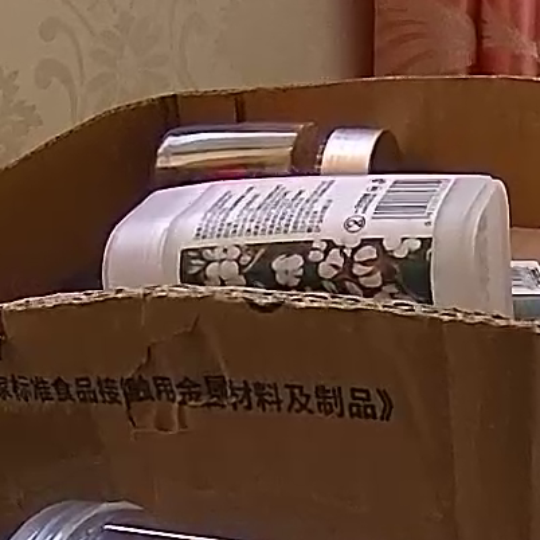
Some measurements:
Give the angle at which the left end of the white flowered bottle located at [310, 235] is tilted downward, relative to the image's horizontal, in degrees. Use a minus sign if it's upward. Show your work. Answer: Ends: left [104, 239]; right [517, 245]
Result: -1
